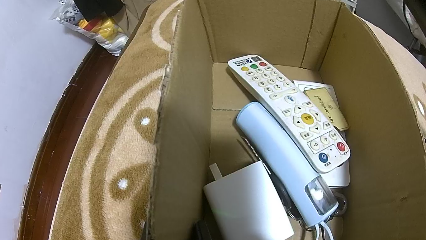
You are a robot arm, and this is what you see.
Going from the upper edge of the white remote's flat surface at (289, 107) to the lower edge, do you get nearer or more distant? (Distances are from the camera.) nearer
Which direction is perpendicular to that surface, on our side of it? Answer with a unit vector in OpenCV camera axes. x=-0.17, y=-0.58, z=-0.79
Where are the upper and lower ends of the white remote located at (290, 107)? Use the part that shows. (233, 54) and (336, 168)
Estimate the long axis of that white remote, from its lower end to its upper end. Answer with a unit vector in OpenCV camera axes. x=-0.45, y=-0.67, z=0.59
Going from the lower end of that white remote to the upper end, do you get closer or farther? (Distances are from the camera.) farther
